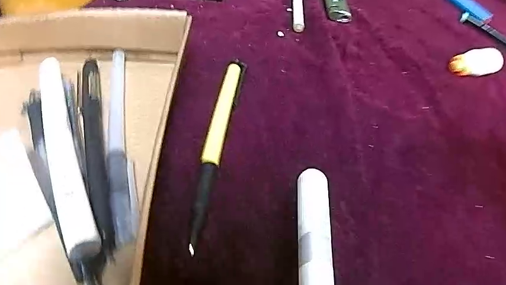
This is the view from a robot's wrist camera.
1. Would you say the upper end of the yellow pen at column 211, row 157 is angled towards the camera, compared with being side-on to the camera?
no
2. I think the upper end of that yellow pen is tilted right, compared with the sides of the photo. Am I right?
yes
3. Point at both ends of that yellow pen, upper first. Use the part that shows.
column 237, row 60 and column 191, row 255
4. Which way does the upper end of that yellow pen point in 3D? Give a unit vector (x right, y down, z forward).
(0.12, -0.76, 0.64)
